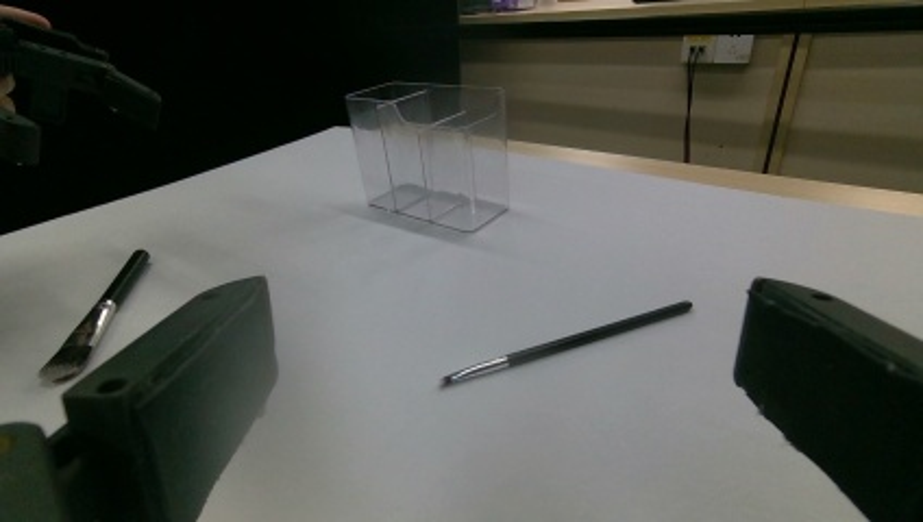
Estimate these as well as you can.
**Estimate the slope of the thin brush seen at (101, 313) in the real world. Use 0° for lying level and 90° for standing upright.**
0 degrees

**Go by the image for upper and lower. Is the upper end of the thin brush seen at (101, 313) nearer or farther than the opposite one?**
farther

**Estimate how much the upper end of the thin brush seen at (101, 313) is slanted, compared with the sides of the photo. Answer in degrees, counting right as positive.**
35

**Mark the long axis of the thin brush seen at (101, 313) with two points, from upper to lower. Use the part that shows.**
(145, 251) and (52, 384)

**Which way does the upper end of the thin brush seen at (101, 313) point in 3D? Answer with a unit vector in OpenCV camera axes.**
(-0.24, -0.48, 0.84)

